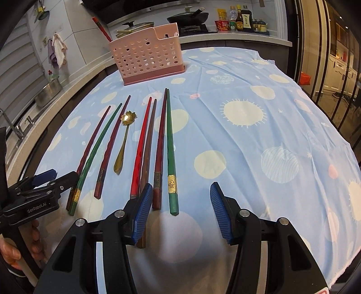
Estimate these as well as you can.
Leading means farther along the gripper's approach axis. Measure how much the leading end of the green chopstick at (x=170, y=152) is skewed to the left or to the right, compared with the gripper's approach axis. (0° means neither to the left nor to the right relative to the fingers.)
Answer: Left by 6°.
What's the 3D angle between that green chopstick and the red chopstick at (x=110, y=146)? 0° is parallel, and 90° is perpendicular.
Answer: 0°.
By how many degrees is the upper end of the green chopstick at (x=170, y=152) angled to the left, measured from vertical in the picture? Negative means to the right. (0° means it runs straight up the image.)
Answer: 3
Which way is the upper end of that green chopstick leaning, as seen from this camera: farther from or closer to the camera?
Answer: Farther.
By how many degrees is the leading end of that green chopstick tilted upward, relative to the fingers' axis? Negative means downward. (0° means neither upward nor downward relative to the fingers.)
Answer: 35
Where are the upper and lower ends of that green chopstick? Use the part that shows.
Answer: (x=168, y=88) and (x=174, y=215)
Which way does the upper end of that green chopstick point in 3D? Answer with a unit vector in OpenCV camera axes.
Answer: [-0.08, -0.73, 0.67]
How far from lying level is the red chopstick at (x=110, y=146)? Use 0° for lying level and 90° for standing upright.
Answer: 1°.
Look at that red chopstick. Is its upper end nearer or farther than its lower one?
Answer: Farther.
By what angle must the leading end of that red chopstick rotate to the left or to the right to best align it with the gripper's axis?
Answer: Turn it right by 6°.
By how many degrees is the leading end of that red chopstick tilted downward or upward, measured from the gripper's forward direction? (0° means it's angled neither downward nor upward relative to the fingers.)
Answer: Up by 35°.
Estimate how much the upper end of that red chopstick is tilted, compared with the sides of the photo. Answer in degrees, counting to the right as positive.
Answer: 18
